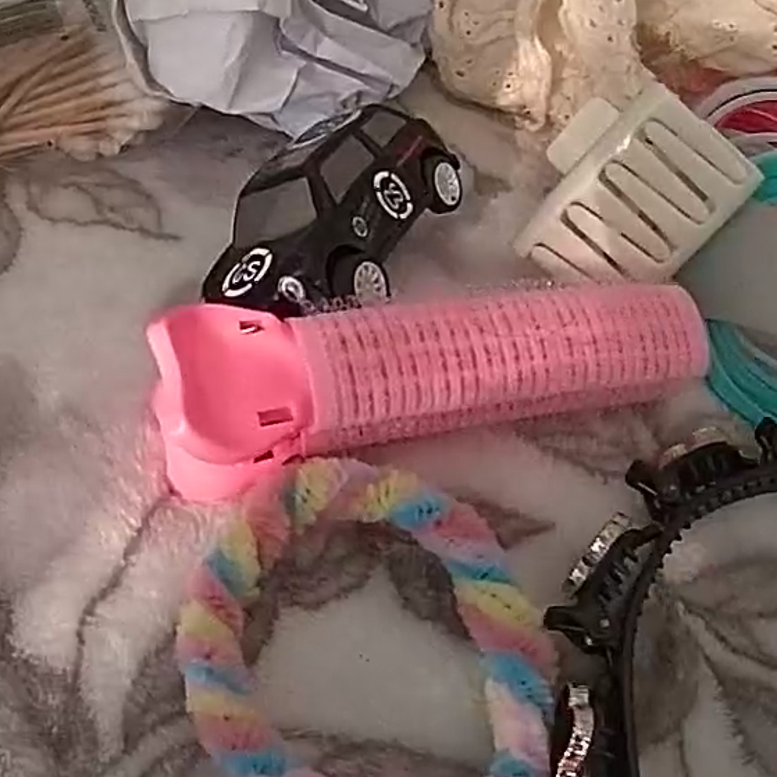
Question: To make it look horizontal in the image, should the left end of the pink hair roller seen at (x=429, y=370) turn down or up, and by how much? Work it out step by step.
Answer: Ends: left (x=153, y=423); right (x=707, y=334)
Result: Turn it 9 degrees up.

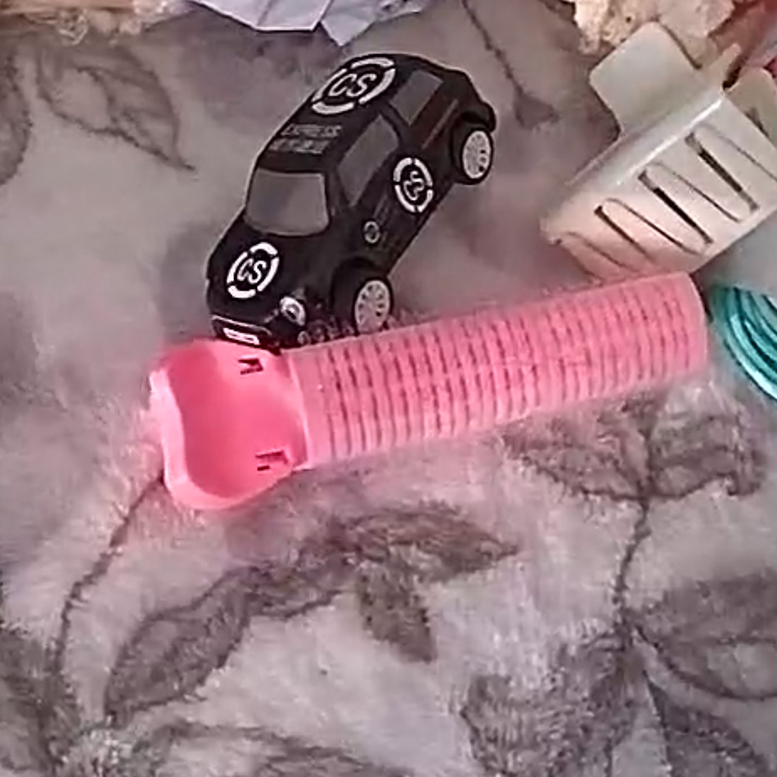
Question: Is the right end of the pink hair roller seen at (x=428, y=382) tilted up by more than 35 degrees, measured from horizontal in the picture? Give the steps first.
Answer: Ends: right (x=703, y=312); left (x=151, y=444)
Result: No.

